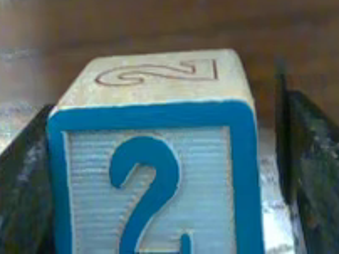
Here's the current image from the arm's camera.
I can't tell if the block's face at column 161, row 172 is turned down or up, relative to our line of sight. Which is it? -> Down
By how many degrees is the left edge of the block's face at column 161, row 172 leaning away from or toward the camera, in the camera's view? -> Away by 2°
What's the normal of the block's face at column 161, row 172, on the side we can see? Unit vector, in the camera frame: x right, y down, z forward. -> (-0.02, 0.29, -0.96)
